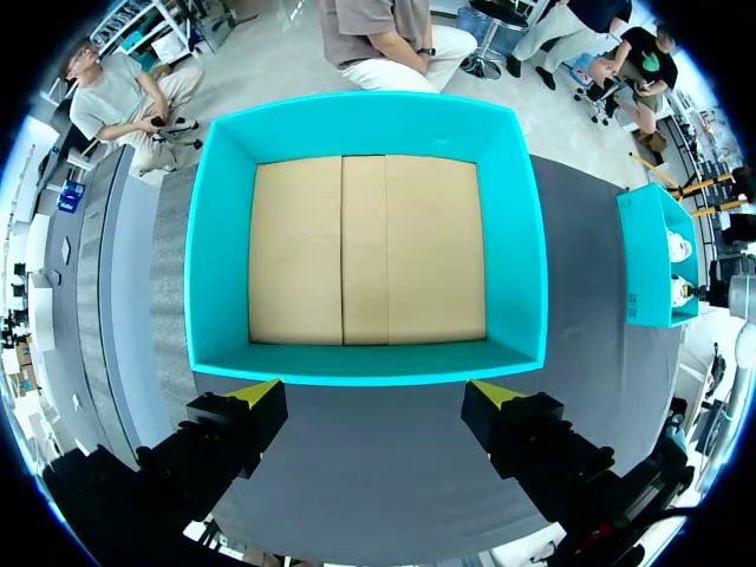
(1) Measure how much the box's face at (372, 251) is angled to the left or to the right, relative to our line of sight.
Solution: 0 degrees
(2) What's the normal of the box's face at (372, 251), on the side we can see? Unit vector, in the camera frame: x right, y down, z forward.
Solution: (0.02, -0.03, -1.00)
